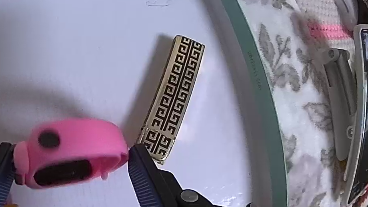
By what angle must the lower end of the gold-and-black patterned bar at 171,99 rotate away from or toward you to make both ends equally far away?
turn it 17 degrees away from me
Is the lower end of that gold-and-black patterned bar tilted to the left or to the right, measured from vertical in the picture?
left
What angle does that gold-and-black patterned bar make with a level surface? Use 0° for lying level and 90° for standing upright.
0 degrees
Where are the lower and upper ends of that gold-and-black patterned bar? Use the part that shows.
147,159 and 191,38
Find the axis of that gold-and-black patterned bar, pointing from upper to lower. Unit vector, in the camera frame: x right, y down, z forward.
[-0.32, 0.91, -0.28]
